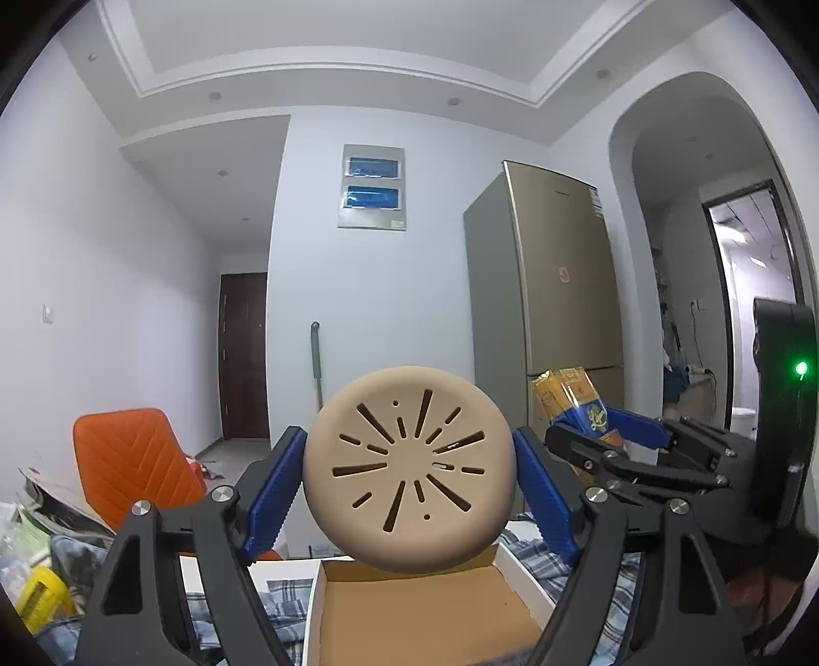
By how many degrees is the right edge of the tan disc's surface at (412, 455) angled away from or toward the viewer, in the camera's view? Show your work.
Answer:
Normal (right, down, forward): (0.00, -0.63, -0.78)
Result: 1° away from the viewer
